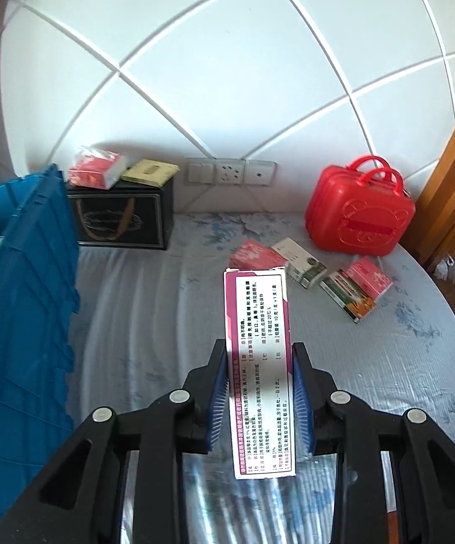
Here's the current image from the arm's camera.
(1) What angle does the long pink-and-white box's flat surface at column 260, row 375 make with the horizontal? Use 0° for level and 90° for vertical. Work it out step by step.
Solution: Normal (right, down, forward): x=-0.13, y=-0.30, z=-0.94
Up: x=0.11, y=-0.65, z=-0.75
Result: 27°
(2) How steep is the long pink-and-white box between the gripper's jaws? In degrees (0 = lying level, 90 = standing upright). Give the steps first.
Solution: Ends: upper column 254, row 267; lower column 266, row 479
Axis, lower to upper (right, down, forward): x=-0.03, y=-0.95, z=0.31
Up: x=0.11, y=-0.65, z=-0.75
Result: 23°
